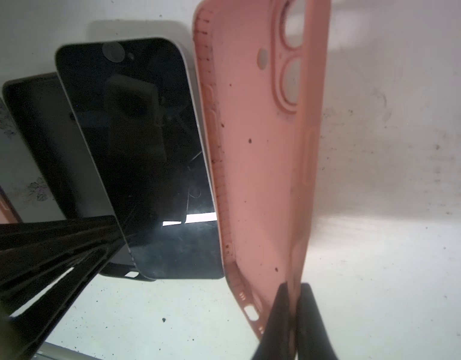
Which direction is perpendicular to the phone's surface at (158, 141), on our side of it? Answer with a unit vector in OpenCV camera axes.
(-0.41, 0.37, -0.83)

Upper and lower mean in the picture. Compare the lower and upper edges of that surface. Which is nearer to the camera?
the upper edge

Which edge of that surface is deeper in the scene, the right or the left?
the left edge

